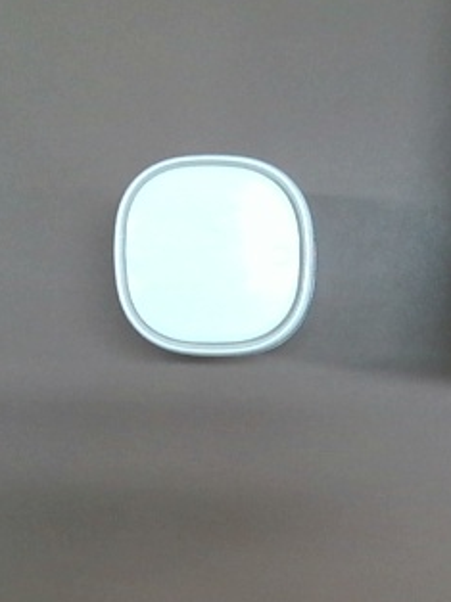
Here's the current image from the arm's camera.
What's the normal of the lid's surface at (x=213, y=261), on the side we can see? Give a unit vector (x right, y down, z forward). (-0.14, -0.01, -0.99)
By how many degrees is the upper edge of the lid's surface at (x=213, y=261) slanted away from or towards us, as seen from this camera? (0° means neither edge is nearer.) Away by 4°
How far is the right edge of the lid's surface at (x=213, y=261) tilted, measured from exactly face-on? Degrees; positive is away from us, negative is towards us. -9
